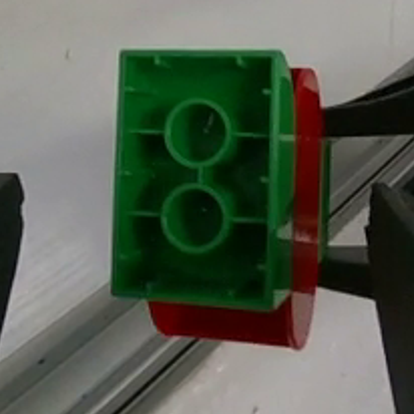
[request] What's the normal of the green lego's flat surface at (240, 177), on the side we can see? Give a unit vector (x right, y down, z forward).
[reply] [-0.20, 0.17, -0.96]
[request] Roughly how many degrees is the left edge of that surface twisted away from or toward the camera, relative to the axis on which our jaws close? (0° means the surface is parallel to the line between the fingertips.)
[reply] 10° away.
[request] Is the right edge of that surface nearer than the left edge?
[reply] Yes.
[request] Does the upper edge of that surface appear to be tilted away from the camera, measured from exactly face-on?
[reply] No.
